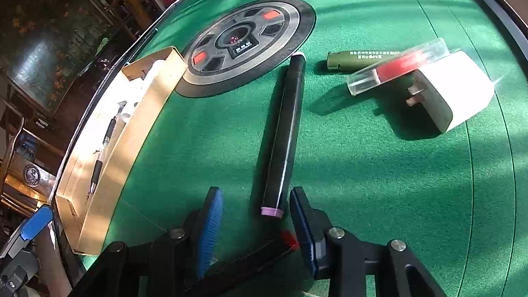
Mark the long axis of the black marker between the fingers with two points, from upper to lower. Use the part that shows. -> (299, 51) and (270, 217)
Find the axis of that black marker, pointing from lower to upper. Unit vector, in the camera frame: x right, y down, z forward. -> (0.20, -0.90, 0.39)
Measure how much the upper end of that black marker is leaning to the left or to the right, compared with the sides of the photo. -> right by 10 deg
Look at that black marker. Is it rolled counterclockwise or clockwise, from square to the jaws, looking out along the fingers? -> CW
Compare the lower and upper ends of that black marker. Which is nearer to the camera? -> lower
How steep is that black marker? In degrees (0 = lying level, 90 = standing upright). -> 0 deg
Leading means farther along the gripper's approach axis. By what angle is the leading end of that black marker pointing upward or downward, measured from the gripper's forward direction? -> up by 49 deg
